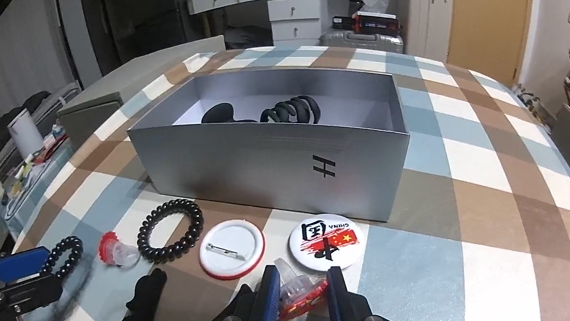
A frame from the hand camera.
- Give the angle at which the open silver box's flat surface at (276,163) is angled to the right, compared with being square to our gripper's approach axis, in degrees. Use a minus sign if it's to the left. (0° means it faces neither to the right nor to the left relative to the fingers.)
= -15
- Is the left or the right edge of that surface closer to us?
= the right edge
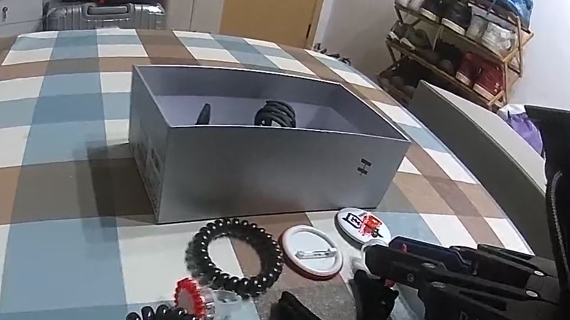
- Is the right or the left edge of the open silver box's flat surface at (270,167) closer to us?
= the left edge
